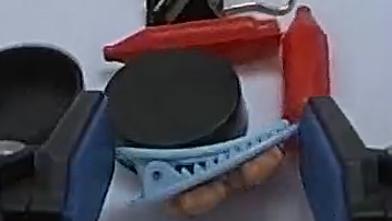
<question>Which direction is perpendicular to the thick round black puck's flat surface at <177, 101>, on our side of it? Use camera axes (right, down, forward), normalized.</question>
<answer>(-0.07, -0.52, -0.85)</answer>
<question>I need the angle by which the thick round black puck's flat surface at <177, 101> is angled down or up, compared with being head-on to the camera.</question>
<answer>Up by 32°.</answer>
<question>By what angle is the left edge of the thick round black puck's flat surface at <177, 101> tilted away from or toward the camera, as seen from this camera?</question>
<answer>Away from the camera by 6°.</answer>
